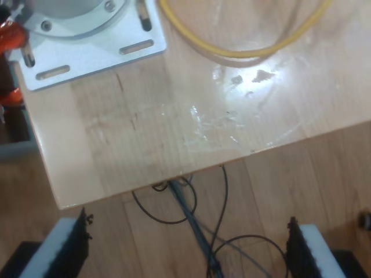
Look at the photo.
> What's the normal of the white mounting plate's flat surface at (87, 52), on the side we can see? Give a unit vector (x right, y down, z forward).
x=0.00, y=0.05, z=-1.00
